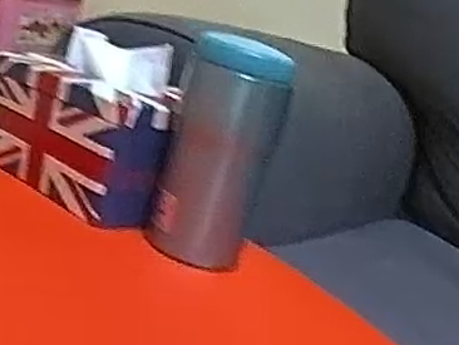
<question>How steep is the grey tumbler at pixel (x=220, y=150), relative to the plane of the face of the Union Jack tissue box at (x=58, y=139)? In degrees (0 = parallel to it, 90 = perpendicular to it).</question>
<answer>1°</answer>
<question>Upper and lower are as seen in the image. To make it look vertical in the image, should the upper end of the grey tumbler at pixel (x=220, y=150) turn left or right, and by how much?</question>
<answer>turn it left by 16°</answer>
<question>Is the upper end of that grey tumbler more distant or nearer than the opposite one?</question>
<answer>nearer</answer>
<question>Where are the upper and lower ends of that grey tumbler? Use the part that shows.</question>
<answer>(x=251, y=39) and (x=187, y=262)</answer>
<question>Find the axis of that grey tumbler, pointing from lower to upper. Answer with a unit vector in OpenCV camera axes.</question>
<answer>(0.30, -0.93, -0.23)</answer>
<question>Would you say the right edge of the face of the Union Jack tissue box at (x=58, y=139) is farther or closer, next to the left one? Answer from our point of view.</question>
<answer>closer</answer>
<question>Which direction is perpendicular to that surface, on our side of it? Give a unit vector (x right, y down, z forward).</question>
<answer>(-0.69, -0.02, -0.73)</answer>
